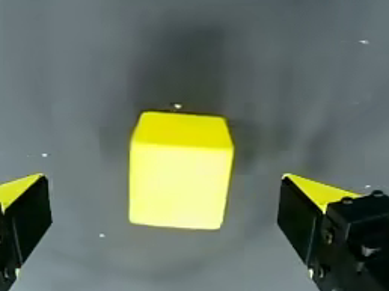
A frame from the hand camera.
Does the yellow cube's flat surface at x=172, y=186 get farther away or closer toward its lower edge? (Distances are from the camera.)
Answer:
farther away
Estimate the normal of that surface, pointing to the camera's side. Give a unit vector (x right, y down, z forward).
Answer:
(-0.01, 0.41, -0.91)
